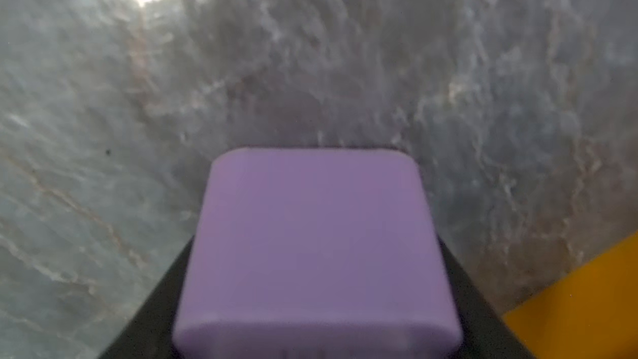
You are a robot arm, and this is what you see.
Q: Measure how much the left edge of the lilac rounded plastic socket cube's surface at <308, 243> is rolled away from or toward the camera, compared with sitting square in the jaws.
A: Toward the camera by 1°.
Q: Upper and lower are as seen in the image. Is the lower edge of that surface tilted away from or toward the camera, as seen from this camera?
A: Toward the camera.
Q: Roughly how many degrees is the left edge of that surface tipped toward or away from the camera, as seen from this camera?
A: Toward the camera by 2°.
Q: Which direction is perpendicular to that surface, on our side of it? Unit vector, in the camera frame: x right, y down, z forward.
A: x=0.05, y=-0.42, z=-0.91
